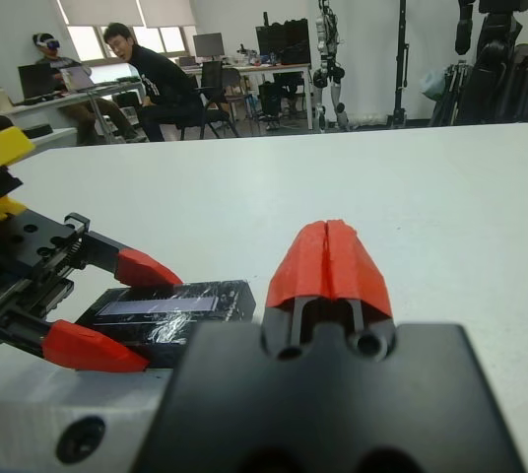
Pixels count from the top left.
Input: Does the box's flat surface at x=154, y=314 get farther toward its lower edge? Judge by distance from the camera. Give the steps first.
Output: Normal (right, down, forward): x=-0.23, y=-0.82, z=-0.53
Result: No.
